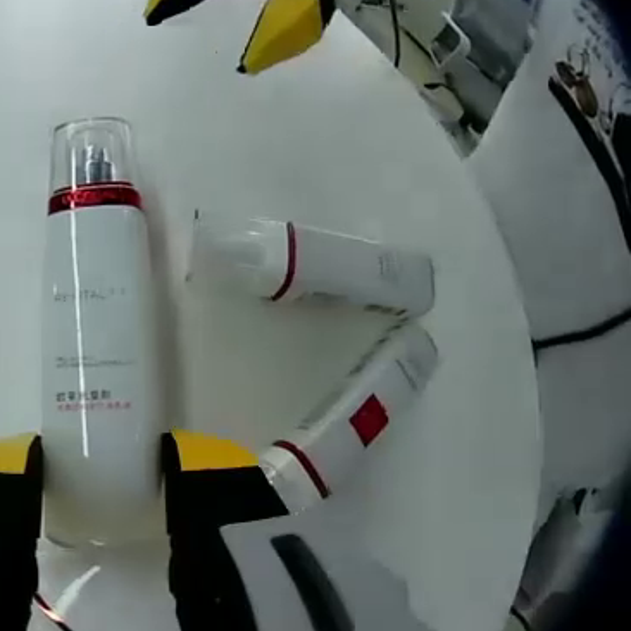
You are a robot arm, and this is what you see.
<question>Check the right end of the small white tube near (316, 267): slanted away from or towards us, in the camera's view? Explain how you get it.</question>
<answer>Ends: right (435, 288); left (192, 249)
Axis, left to right (right, down, forward): [0.92, 0.13, 0.36]
Result: Away.</answer>
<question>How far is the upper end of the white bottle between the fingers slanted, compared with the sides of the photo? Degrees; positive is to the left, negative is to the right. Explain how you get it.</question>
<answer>Ends: upper (86, 120); lower (108, 543)
Result: 3</answer>
